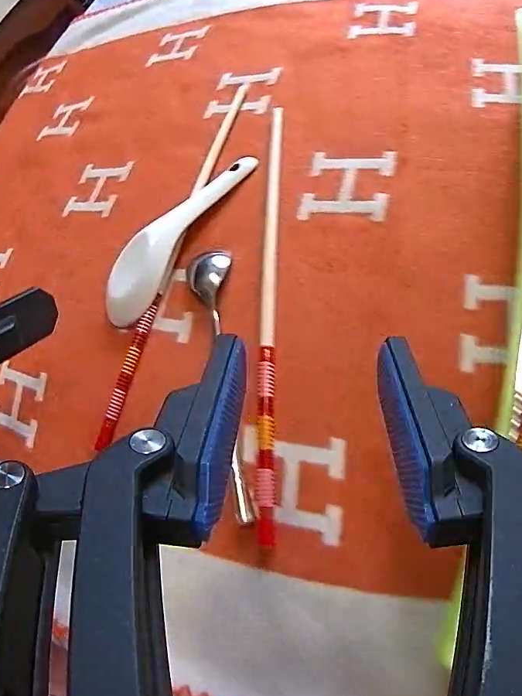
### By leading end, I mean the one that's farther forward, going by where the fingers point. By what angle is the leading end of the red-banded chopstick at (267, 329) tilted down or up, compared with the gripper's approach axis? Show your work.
Ends: upper (277, 107); lower (264, 547)
Axis, lower to upper (right, down, forward): (0.04, -0.95, 0.31)
Fingers: (0.09, -0.48, 0.87)
Result: 43° up

